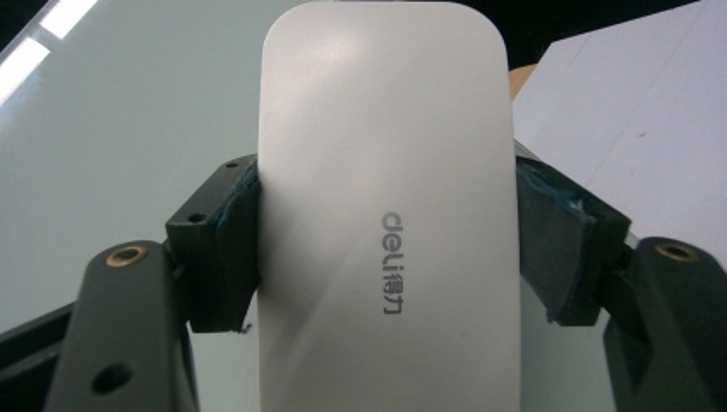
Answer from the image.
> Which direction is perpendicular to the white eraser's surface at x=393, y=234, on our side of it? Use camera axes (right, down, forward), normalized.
(0.00, -0.08, -1.00)
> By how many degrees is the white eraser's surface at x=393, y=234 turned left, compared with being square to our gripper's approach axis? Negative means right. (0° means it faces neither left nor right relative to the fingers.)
0
